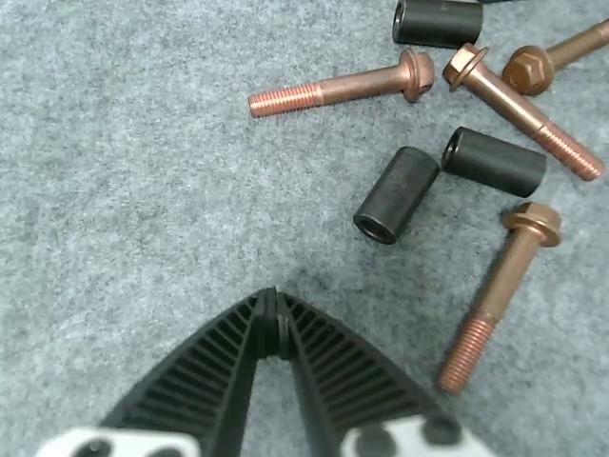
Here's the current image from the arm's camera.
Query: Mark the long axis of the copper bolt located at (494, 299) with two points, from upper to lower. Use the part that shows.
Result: (544, 205) and (444, 390)
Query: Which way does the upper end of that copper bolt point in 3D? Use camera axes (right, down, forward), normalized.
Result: [0.54, -0.82, 0.18]
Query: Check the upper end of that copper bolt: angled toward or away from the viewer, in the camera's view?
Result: away
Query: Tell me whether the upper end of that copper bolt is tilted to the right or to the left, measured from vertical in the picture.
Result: right
